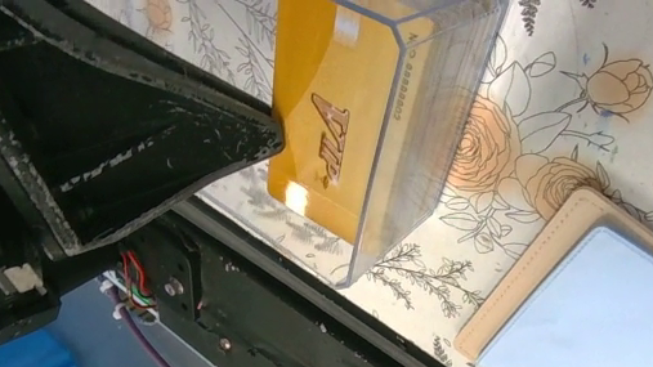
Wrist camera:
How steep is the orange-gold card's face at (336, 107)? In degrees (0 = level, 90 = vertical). 6 deg
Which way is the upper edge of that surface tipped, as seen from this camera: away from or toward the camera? toward
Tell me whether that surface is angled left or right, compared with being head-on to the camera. left
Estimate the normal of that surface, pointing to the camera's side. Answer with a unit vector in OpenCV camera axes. x=-0.54, y=0.42, z=-0.73
